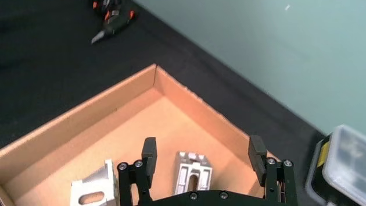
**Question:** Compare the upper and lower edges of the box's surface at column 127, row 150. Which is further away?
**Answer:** The upper edge

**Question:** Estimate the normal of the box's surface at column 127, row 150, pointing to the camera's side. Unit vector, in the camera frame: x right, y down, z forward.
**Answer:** x=0.20, y=-0.61, z=-0.77

